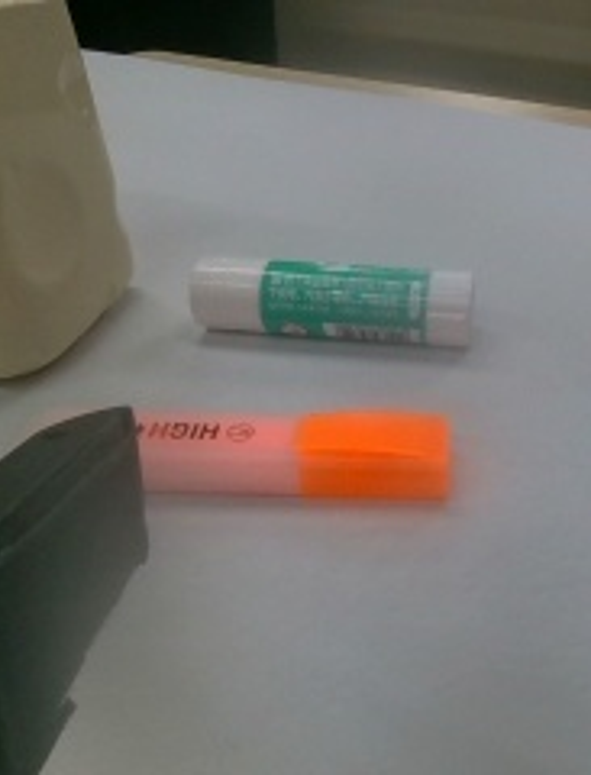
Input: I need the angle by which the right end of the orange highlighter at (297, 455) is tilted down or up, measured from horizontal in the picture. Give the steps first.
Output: Ends: right (450, 454); left (135, 455)
Result: 0 degrees.
